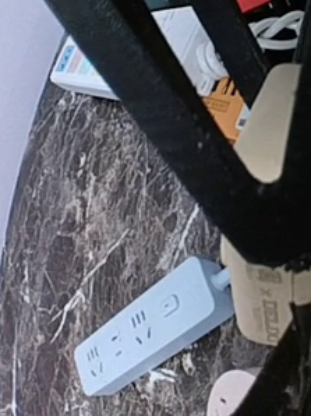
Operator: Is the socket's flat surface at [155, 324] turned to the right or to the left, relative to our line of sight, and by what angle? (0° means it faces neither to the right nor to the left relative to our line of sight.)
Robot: Left by 48°.
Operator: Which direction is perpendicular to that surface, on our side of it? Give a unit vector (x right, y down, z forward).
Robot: (-0.73, -0.23, -0.65)
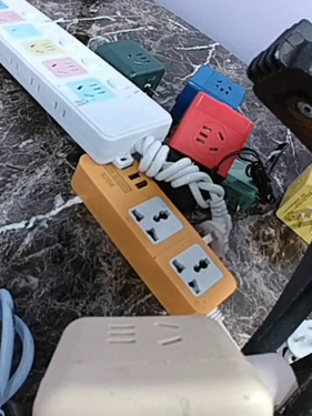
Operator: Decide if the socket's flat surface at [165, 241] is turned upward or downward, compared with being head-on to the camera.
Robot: Up.
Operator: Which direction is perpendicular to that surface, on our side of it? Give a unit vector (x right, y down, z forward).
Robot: (0.36, -0.55, -0.75)
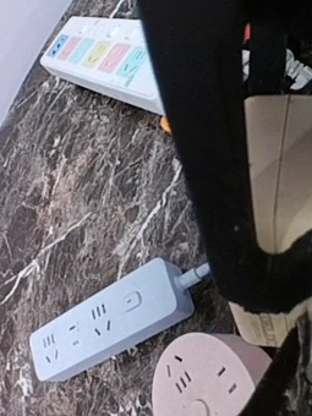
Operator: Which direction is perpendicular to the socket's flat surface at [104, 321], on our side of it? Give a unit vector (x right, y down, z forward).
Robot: (-0.59, -0.31, -0.75)
